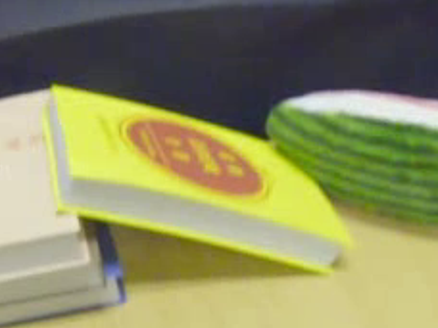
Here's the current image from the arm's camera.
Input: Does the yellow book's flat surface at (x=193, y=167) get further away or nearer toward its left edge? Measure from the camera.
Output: nearer
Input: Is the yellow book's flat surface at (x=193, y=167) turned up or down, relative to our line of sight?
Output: up
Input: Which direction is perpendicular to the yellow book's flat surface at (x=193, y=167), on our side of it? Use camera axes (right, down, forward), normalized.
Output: [0.45, -0.79, -0.41]
